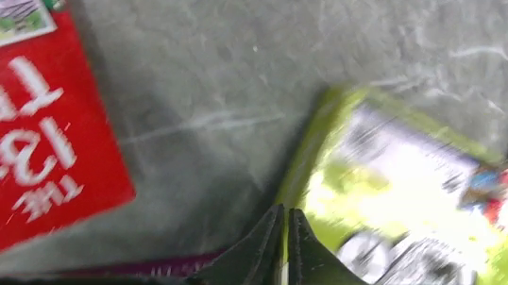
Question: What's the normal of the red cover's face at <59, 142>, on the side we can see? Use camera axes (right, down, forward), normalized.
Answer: (0.47, 0.39, -0.79)

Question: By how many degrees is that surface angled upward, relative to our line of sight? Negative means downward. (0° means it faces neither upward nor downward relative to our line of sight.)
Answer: -23

